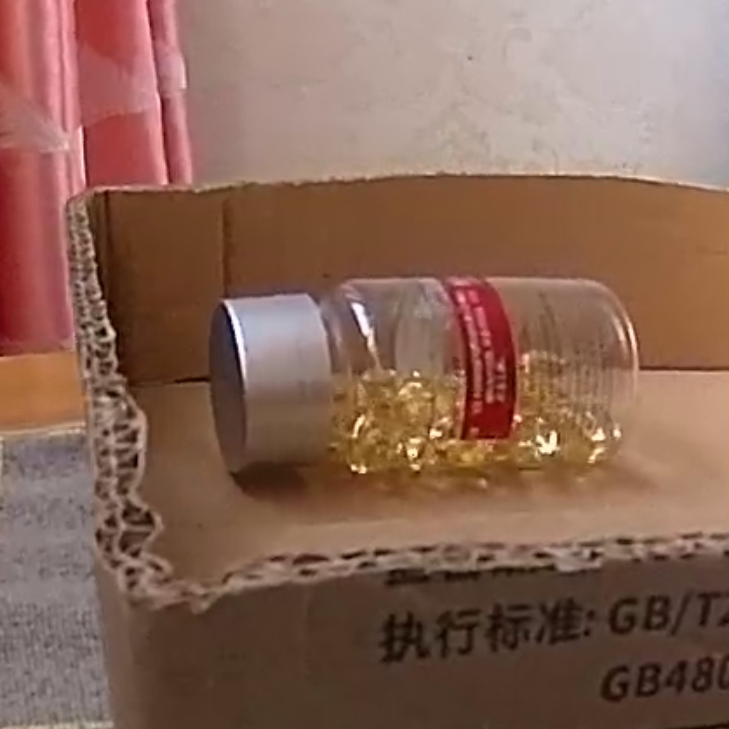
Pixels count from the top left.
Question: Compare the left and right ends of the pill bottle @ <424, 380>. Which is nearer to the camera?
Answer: left

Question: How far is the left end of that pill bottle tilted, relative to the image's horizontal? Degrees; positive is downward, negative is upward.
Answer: 3

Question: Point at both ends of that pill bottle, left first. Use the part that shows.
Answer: <208, 396> and <639, 372>

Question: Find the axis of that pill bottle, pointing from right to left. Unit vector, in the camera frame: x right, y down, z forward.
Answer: x=-0.97, y=0.07, z=-0.24

